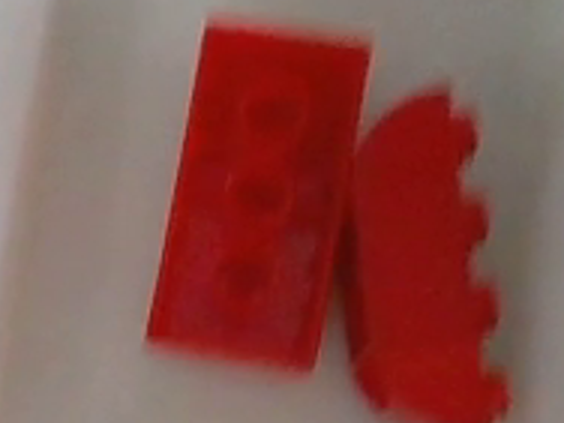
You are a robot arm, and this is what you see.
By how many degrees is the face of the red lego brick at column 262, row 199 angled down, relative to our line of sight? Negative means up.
-11

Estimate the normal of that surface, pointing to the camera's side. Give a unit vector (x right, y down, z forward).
[0.02, -0.18, -0.98]

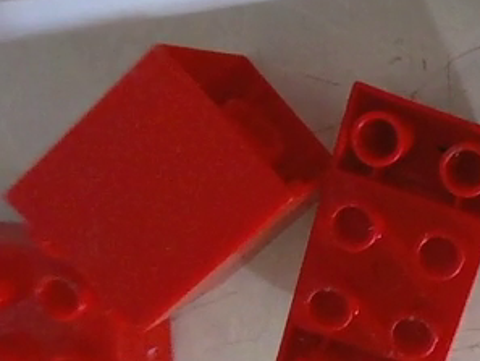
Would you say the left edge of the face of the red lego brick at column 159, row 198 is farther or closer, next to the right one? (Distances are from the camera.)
farther

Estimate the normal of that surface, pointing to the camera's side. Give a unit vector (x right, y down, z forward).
[-0.43, 0.14, -0.89]

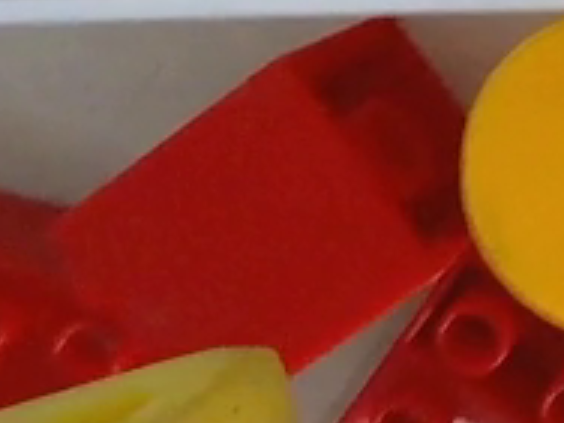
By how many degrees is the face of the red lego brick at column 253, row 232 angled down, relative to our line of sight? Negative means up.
21

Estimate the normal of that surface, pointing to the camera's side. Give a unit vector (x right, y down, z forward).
[-0.47, 0.30, -0.83]

